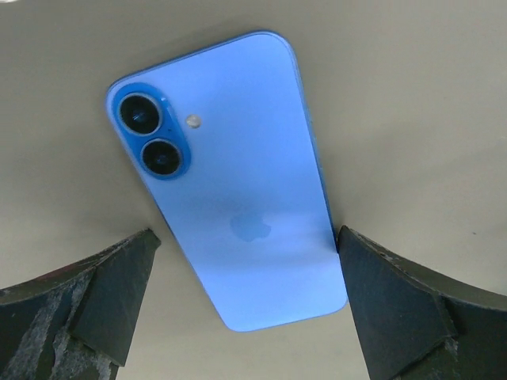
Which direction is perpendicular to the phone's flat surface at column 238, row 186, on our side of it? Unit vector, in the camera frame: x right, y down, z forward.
[0.04, 0.50, -0.86]
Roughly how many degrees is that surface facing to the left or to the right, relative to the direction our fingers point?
To the right by 2 degrees.
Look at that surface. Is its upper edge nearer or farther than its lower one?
Nearer.
